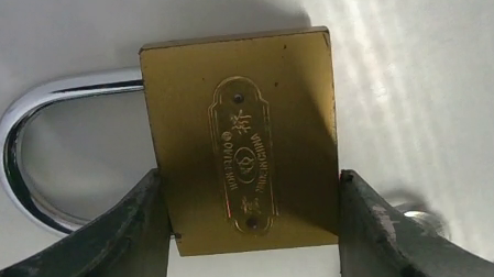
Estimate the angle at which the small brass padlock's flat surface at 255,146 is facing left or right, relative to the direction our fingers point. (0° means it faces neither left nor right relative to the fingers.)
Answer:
Right by 3 deg.
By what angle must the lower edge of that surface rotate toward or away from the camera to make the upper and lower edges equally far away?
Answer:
Turn it toward the camera by 19 deg.
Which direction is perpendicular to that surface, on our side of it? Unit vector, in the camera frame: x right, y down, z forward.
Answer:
[0.01, 0.31, -0.95]
